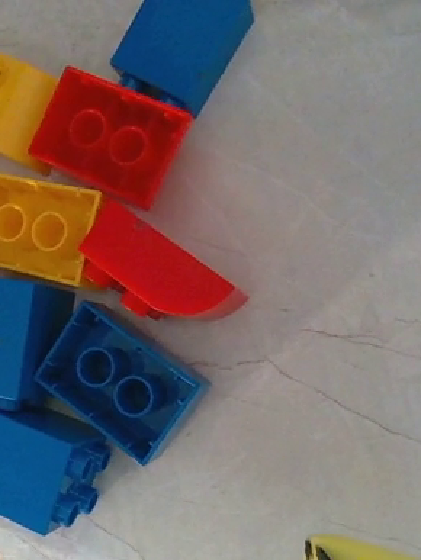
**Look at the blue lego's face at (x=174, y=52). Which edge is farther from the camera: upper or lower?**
upper

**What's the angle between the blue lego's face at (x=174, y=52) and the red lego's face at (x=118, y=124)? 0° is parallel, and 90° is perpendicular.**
2 degrees

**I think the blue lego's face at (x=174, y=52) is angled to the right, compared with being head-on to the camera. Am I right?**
no

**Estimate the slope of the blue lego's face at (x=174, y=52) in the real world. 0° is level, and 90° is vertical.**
2 degrees

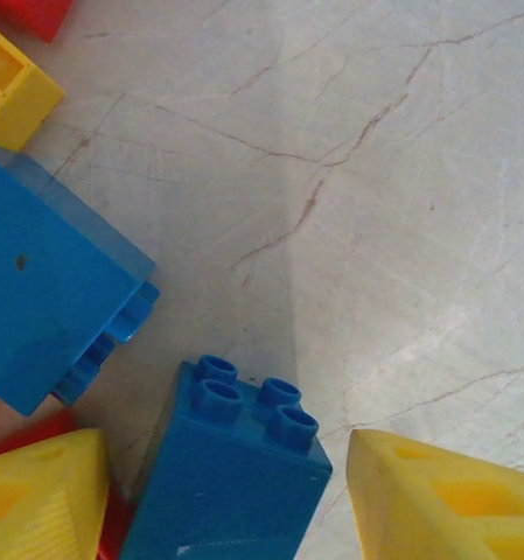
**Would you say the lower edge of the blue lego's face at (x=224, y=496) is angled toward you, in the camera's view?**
no

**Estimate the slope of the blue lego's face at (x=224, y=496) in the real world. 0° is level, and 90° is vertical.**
3 degrees

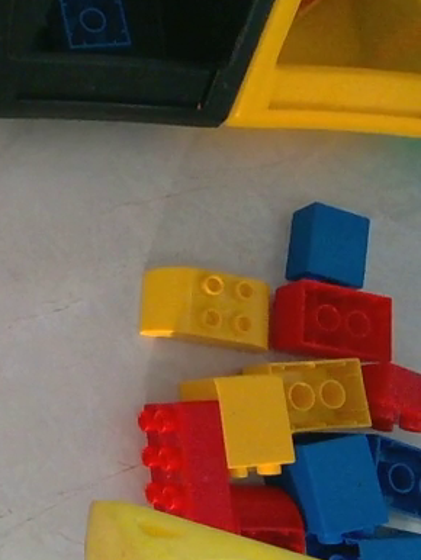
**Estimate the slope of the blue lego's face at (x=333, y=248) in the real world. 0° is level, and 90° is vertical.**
0 degrees

